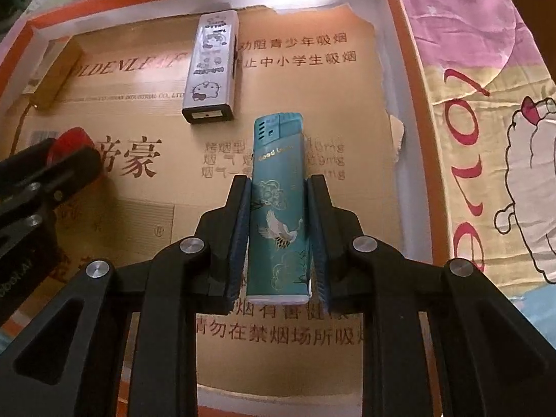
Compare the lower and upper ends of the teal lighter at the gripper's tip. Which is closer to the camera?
Lower
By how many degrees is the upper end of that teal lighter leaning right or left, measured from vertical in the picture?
Right by 1 deg
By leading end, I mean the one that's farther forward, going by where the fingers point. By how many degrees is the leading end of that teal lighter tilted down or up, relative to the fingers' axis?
Up by 33 deg
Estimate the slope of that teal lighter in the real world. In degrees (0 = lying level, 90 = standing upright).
9 deg
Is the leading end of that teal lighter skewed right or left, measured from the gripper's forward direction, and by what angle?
Right by 1 deg
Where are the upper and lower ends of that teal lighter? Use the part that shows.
x=280, y=112 and x=277, y=304
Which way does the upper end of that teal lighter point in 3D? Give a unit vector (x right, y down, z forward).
[0.02, -0.92, 0.40]
